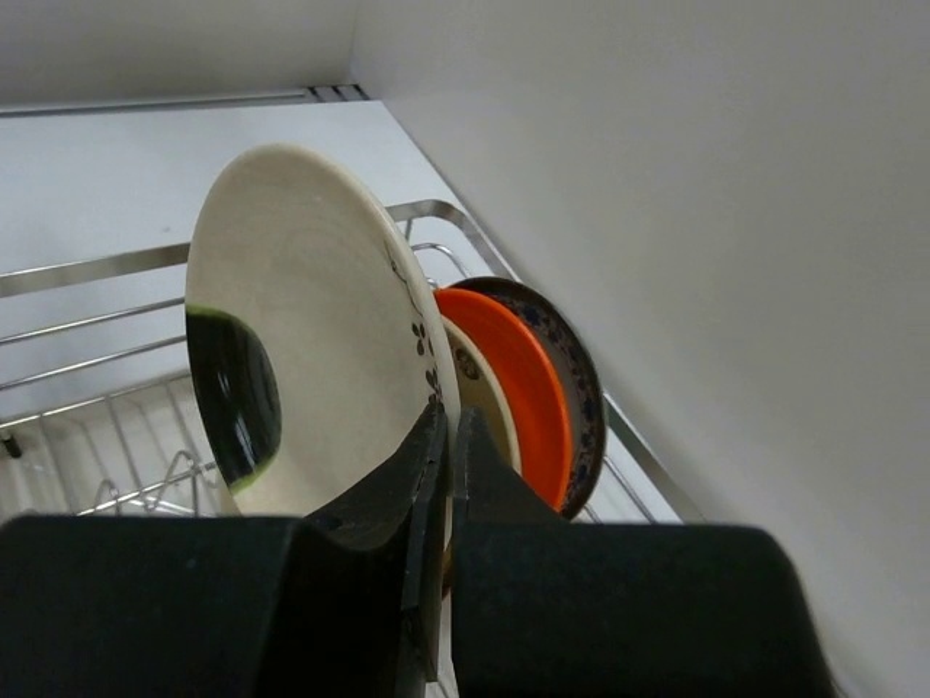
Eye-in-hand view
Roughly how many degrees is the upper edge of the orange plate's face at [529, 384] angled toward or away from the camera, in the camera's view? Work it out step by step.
Normal (right, down, forward): (-0.58, -0.01, -0.82)
Result: 3 degrees toward the camera
